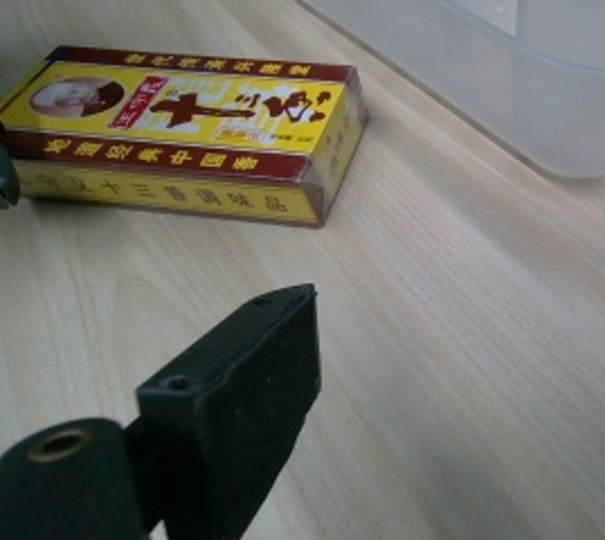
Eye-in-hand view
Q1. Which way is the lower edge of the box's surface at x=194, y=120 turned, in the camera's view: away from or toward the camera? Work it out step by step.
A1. Normal (right, down, forward): [-0.31, -0.53, -0.79]
Result: toward the camera

